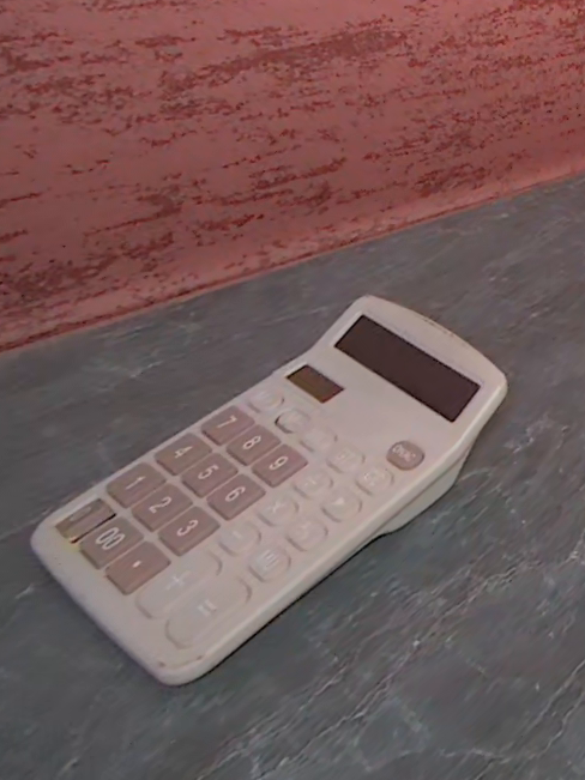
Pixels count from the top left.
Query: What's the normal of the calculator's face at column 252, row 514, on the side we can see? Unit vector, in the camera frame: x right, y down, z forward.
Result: (-0.32, -0.71, -0.63)
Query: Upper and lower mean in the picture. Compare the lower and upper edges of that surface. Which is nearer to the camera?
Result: The lower edge
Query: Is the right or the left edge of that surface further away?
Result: The left edge
